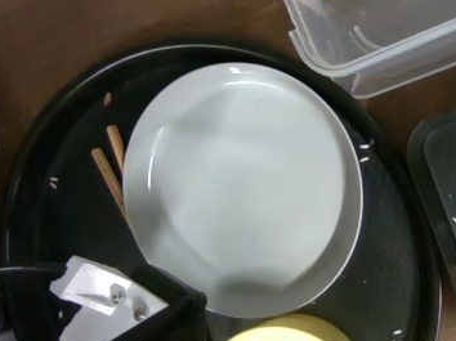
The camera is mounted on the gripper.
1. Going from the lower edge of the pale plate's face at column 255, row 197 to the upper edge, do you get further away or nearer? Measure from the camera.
Nearer
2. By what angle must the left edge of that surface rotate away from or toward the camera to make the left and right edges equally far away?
Turn it 25 deg toward the camera
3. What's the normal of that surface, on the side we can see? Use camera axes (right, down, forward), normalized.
(-0.47, 0.12, -0.88)
